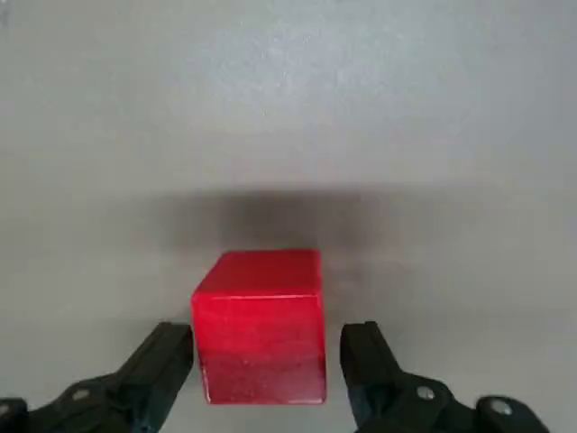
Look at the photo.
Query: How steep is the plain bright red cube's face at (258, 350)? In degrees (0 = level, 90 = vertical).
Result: 0°
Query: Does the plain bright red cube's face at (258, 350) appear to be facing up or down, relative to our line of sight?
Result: down
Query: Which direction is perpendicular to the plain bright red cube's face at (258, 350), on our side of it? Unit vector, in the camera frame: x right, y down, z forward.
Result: x=-0.06, y=0.21, z=-0.98
